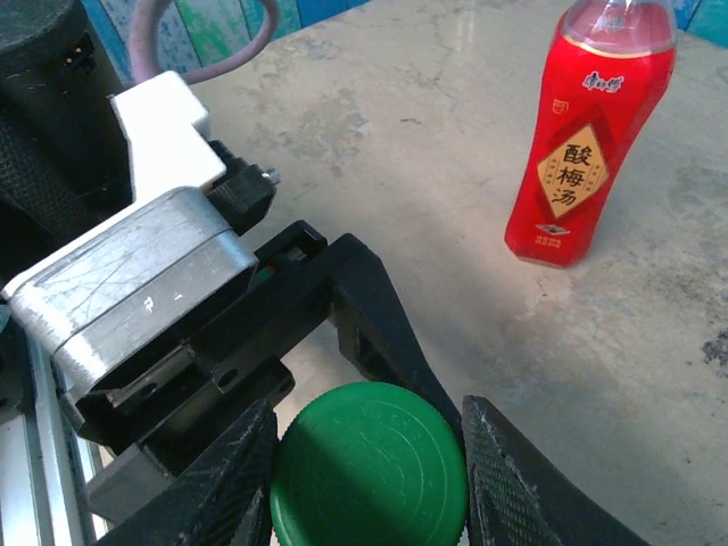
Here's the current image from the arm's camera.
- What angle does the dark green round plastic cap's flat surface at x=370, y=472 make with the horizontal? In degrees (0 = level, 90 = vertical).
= 9°
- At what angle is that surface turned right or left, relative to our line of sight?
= Right by 2°
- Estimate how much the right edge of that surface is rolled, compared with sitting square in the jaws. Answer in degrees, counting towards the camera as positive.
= -3
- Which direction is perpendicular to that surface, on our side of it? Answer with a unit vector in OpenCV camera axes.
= (0.02, -0.49, -0.87)
